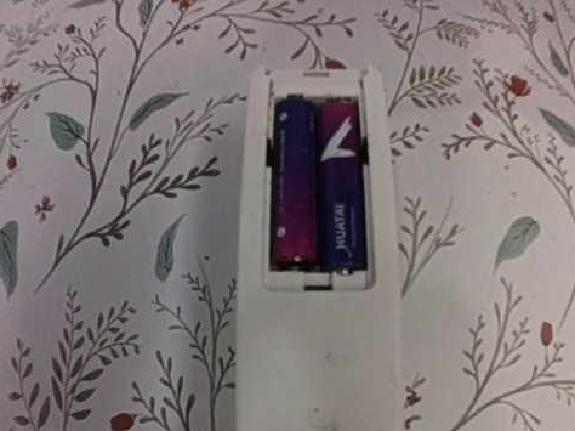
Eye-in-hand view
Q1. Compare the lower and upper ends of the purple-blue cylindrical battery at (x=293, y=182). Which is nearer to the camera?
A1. lower

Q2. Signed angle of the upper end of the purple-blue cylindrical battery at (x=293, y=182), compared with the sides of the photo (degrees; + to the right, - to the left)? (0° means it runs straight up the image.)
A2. 0

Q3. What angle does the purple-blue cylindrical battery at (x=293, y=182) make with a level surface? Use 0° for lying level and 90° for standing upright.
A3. 1°

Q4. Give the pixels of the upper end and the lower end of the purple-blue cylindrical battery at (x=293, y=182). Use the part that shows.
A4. (x=293, y=97) and (x=294, y=267)

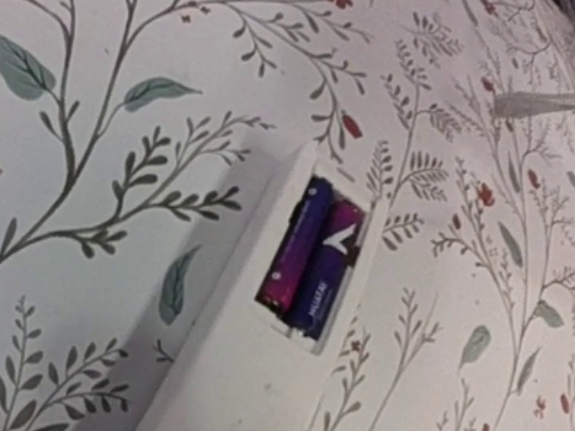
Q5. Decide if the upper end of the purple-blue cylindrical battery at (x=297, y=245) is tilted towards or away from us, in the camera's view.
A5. away

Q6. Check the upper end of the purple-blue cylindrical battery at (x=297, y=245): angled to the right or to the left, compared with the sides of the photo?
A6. right

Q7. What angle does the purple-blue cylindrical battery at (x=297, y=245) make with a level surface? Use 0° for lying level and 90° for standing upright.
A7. 1°

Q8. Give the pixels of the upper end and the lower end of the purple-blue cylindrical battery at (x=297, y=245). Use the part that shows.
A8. (x=325, y=179) and (x=268, y=310)

